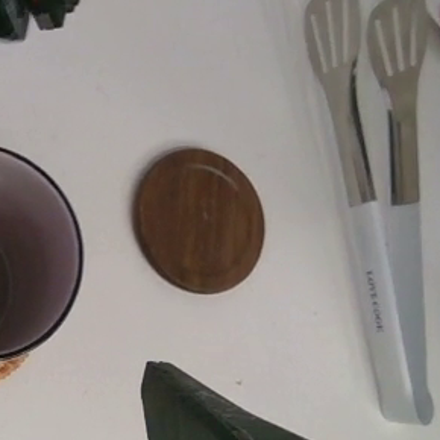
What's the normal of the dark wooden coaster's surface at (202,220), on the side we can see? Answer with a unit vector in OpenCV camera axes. x=0.56, y=-0.23, z=-0.79
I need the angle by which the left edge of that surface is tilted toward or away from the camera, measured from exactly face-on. 34° toward
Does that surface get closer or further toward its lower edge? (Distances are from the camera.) closer
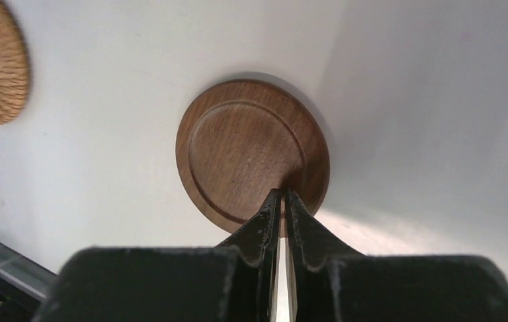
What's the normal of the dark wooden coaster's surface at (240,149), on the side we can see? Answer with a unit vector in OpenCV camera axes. x=-0.44, y=0.26, z=-0.86
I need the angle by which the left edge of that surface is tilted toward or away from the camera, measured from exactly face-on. 29° away
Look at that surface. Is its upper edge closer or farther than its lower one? closer
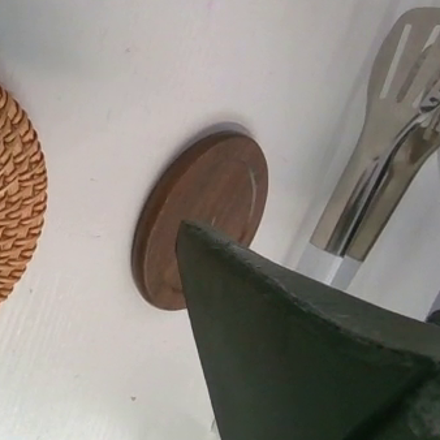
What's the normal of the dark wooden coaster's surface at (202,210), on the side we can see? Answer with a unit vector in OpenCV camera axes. x=0.79, y=0.38, z=-0.48
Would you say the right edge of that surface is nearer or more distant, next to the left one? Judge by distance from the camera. more distant
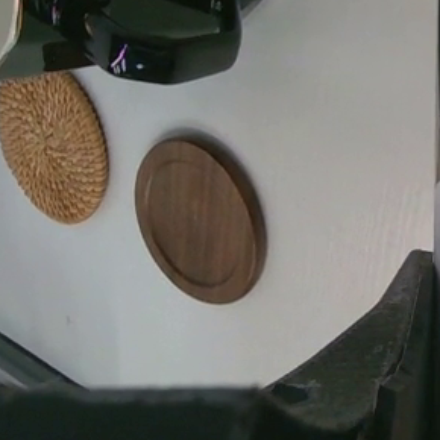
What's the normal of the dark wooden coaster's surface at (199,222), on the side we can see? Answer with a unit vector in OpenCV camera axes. x=-0.74, y=0.29, z=-0.60
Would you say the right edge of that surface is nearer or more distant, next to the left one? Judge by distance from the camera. nearer
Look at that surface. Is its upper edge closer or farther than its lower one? closer
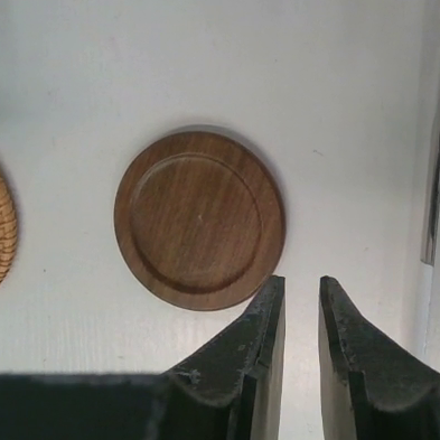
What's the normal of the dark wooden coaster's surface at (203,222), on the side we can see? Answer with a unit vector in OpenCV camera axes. x=-0.36, y=0.14, z=-0.92
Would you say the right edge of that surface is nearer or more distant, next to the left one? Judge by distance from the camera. nearer
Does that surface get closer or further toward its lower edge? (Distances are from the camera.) further
